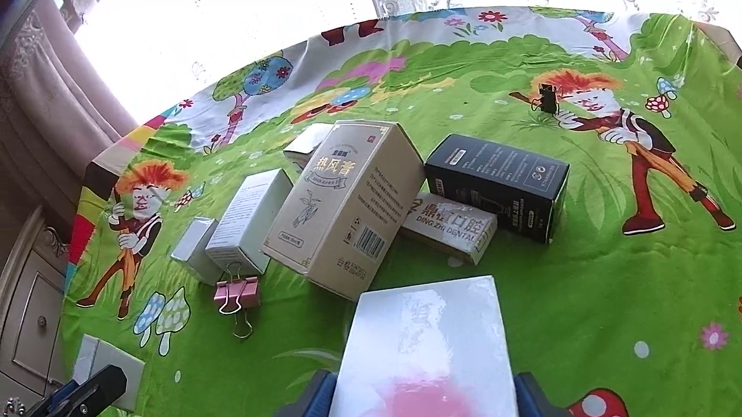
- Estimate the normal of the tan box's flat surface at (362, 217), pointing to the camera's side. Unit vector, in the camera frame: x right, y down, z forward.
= [0.70, 0.20, -0.68]
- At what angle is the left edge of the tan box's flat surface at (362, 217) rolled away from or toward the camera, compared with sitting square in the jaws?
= toward the camera by 53°
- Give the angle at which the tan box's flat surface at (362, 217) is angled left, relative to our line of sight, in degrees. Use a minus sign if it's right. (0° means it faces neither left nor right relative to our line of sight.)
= -45
